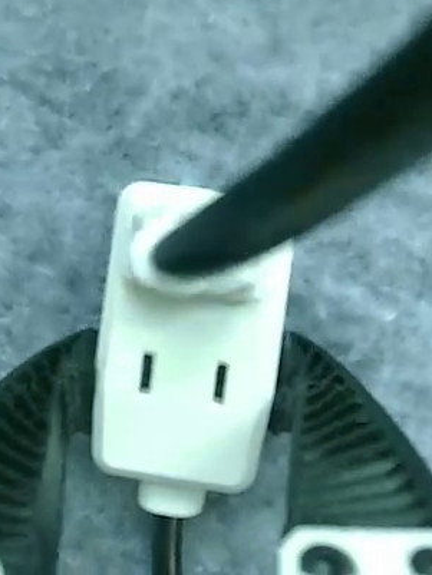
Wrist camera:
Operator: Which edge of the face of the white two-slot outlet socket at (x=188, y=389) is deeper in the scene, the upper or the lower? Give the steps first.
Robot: Normal (right, down, forward): [0.00, 0.08, -1.00]
Result: lower
